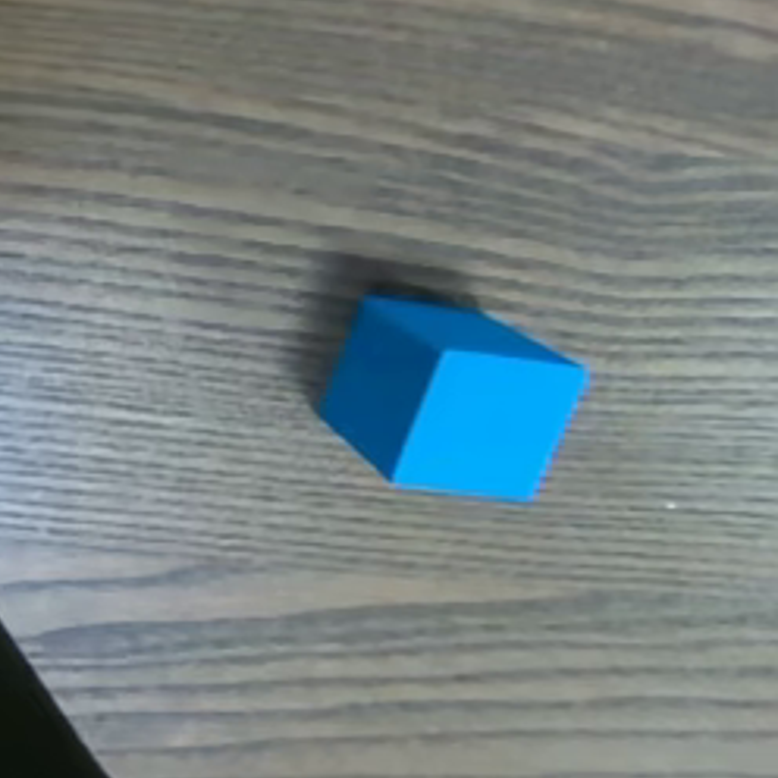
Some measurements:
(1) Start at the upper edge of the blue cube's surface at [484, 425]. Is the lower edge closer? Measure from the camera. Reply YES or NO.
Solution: NO
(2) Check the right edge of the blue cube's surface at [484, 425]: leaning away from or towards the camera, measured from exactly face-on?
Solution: away from the camera
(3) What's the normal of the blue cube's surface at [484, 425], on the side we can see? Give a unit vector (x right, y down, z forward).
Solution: [0.48, 0.39, -0.79]
